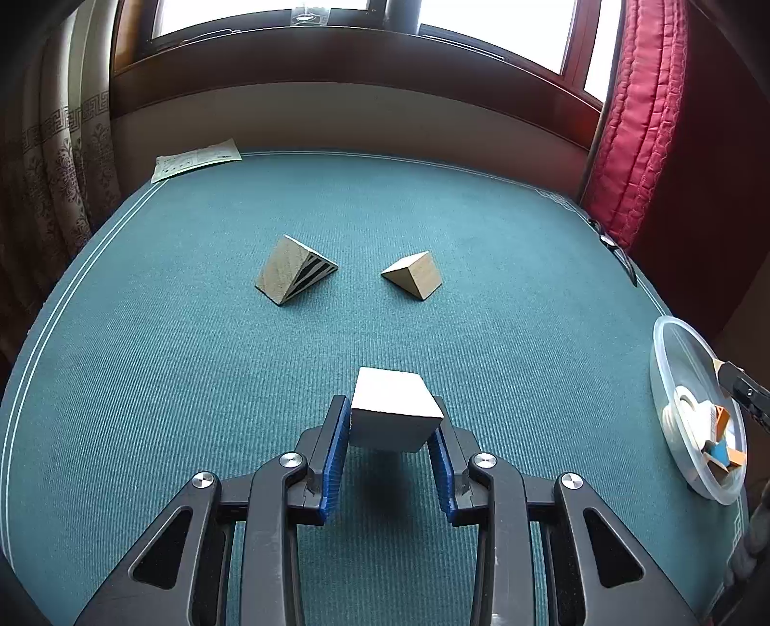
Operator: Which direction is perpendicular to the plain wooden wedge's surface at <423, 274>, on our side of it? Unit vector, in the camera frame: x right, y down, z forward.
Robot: [0.66, -0.10, -0.75]
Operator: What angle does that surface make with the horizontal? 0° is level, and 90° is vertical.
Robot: 45°.
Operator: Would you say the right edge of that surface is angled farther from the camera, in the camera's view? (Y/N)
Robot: Y
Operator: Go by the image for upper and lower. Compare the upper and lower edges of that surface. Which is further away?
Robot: The upper edge.
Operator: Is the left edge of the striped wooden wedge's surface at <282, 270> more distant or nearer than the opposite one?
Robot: More distant.
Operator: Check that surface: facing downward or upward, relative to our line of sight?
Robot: Upward.
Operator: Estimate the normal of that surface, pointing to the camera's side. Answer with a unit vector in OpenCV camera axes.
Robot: [-0.30, -0.12, -0.95]
